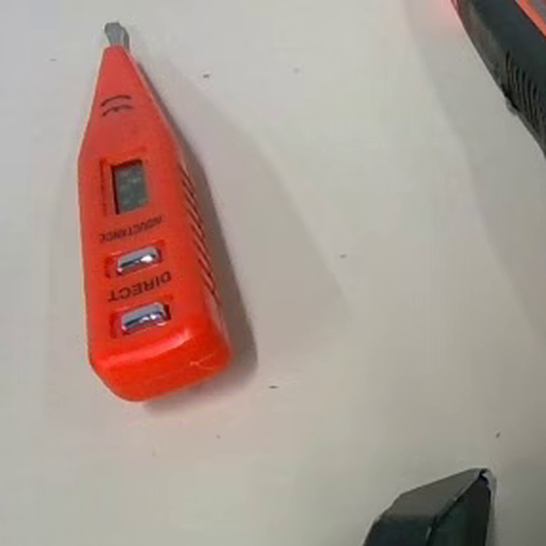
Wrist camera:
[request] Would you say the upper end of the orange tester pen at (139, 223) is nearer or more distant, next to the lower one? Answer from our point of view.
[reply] More distant.
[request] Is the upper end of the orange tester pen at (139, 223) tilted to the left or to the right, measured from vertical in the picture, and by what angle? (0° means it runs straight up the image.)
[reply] 7° to the left.
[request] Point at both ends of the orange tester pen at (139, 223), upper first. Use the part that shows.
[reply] (116, 23) and (159, 399)
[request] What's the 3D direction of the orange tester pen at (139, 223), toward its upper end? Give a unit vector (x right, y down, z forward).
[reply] [-0.12, -0.59, 0.80]
